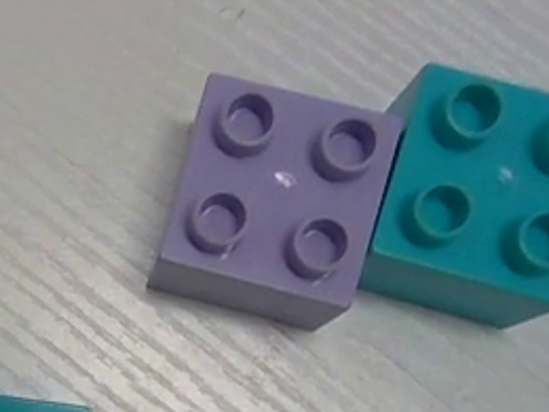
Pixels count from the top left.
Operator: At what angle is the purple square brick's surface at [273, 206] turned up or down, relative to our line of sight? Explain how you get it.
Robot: Normal (right, down, forward): x=0.21, y=-0.29, z=-0.93
Result: Up by 17°
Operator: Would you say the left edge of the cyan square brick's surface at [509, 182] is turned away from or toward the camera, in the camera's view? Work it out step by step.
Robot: Normal (right, down, forward): x=0.20, y=-0.30, z=-0.93
Result: Toward
